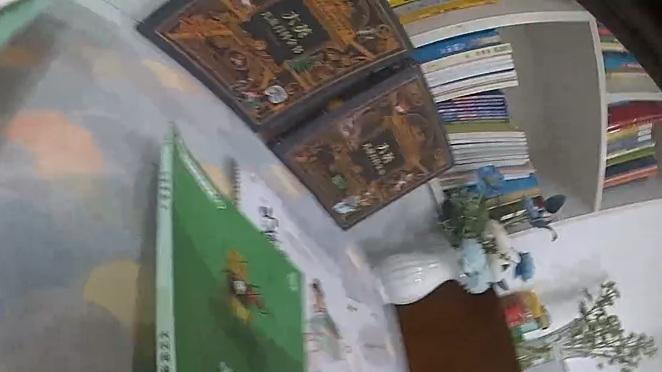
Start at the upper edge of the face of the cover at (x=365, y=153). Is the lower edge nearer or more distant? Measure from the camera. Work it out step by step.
Normal (right, down, forward): (0.38, 0.51, -0.77)
Result: more distant

